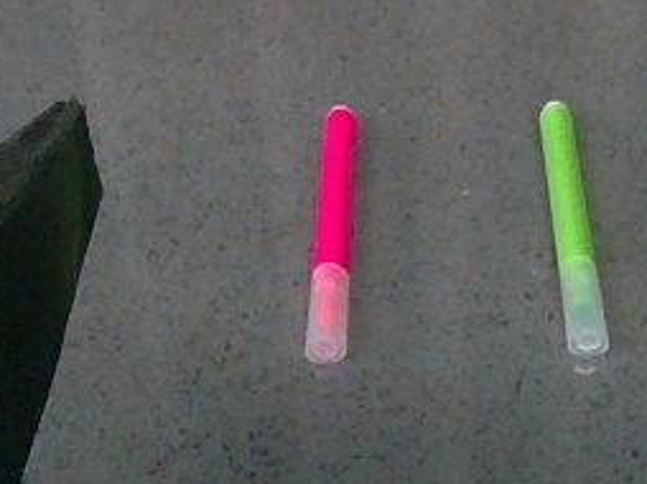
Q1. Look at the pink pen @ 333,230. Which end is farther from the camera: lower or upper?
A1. Upper

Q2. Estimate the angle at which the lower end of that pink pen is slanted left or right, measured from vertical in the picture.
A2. Left by 4 deg

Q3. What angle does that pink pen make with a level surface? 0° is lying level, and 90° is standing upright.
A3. 3 deg

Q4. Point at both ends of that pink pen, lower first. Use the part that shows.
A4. 323,363 and 343,105

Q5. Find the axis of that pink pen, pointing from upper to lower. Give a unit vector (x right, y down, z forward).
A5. x=-0.06, y=0.76, z=-0.65

